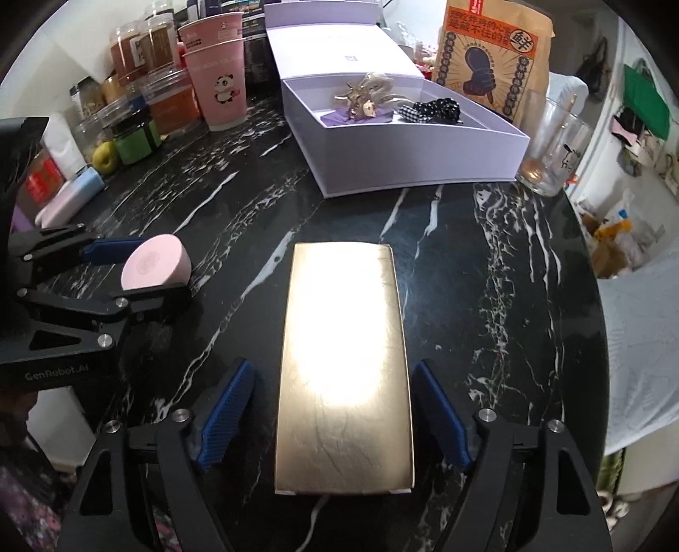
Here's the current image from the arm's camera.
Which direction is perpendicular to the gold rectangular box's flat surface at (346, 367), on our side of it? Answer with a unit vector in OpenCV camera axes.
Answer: [0.00, -0.56, -0.83]
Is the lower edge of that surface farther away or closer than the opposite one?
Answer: Closer.
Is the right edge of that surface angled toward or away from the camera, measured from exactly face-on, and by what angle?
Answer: 1 degree away.
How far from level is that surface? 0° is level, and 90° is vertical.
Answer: 2 degrees.
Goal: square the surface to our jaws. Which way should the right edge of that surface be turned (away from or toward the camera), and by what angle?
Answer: Turn it 1 degree away from the camera.
